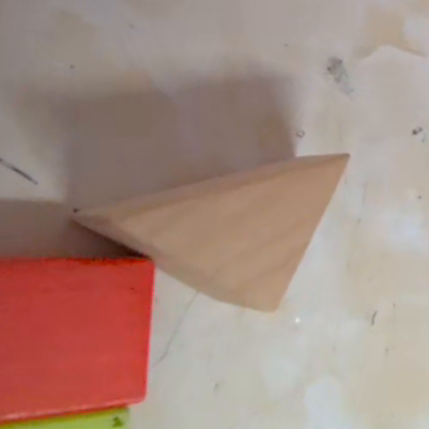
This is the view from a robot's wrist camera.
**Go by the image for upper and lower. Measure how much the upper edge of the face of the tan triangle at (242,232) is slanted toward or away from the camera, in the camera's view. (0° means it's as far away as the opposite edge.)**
2° toward

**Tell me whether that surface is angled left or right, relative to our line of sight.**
Right

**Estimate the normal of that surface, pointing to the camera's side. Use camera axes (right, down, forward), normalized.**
x=0.38, y=0.01, z=-0.92

